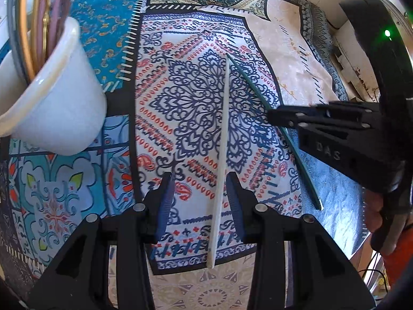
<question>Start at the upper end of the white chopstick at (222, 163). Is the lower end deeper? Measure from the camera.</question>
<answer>No</answer>
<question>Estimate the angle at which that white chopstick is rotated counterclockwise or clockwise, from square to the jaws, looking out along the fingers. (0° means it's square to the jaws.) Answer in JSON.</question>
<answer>{"direction": "clockwise", "degrees": 7}</answer>
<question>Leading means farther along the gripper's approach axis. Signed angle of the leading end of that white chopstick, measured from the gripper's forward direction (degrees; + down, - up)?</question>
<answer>-56</answer>
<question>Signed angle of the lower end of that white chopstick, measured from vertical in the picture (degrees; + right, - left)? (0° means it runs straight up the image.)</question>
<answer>-5</answer>
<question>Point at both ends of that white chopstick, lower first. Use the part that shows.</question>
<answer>(209, 268) and (227, 56)</answer>
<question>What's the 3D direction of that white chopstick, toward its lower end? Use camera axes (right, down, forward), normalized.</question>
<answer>(-0.10, 0.97, -0.21)</answer>
